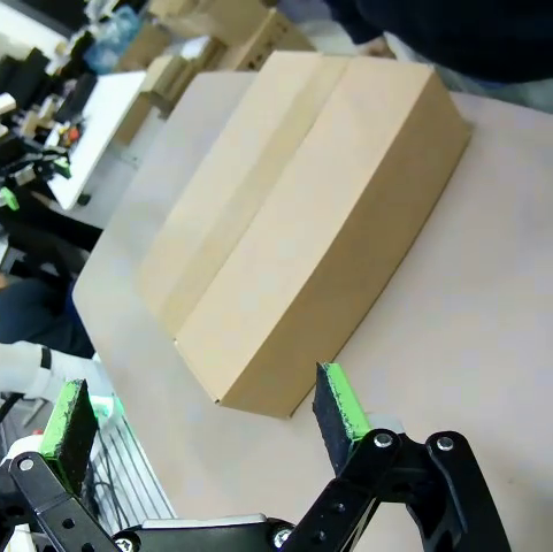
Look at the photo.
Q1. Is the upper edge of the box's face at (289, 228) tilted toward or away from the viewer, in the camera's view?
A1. Away from the viewer.

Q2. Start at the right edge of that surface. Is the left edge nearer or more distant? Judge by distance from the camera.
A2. More distant.

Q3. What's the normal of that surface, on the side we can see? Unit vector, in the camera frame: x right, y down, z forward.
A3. [-0.61, -0.36, -0.71]

